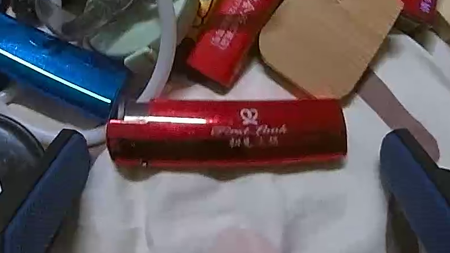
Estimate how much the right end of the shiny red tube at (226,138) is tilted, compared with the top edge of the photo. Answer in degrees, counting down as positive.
-1
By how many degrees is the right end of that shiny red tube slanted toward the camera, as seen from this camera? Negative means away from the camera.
-5
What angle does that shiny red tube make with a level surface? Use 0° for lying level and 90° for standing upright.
2 degrees
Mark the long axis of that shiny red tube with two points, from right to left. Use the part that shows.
(347,132) and (106,136)
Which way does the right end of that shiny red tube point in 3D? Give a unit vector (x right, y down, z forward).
[1.00, -0.01, 0.08]
